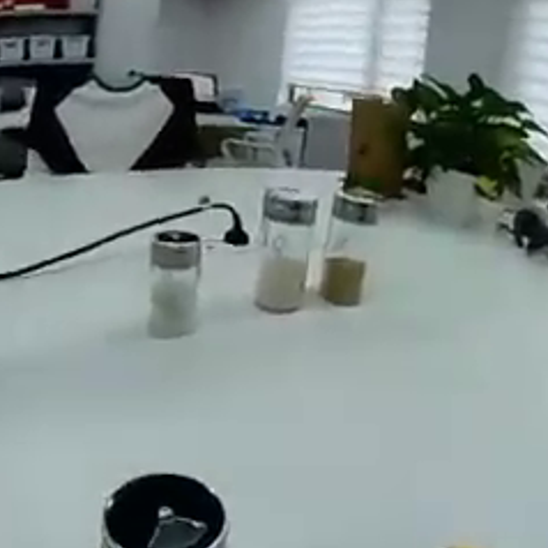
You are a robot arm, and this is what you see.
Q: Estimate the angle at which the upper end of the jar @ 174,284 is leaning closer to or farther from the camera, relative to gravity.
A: 2° farther
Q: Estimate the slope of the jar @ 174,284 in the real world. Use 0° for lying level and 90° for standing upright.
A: 87°
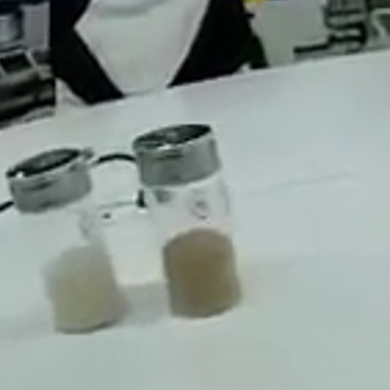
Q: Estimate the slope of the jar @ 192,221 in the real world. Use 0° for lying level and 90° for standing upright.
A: 87°
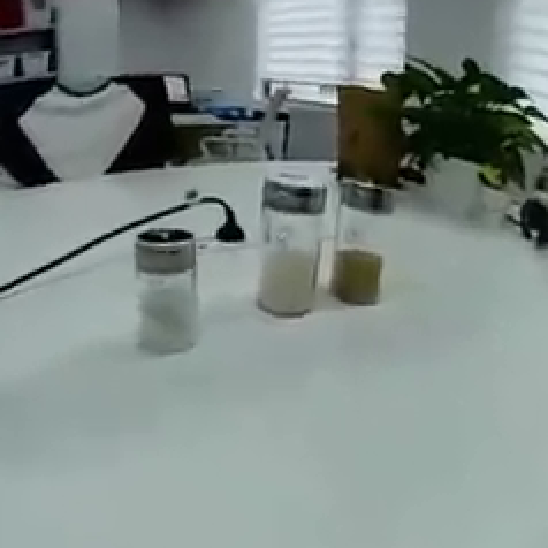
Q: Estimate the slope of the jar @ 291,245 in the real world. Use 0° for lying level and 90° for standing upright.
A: 89°
